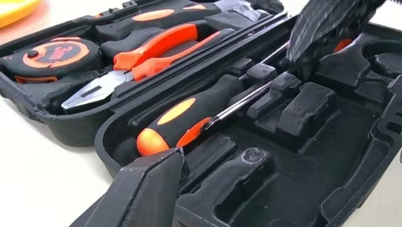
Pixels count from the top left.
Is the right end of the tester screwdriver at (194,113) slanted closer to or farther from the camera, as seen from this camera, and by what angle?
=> Farther from the camera by 34°
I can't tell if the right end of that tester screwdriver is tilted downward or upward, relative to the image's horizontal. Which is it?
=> Upward
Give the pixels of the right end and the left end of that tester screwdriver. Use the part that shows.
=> (246,74) and (140,153)
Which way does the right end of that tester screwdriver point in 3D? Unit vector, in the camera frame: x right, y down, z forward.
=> (0.66, -0.51, 0.55)
